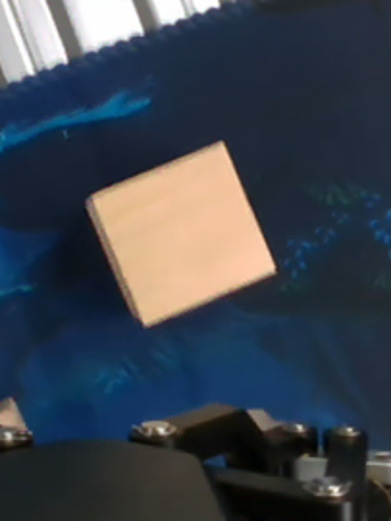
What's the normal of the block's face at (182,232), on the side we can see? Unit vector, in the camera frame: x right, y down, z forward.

[0.17, 0.07, -0.98]

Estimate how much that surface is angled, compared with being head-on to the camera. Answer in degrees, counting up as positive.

-2

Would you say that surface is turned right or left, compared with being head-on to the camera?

right

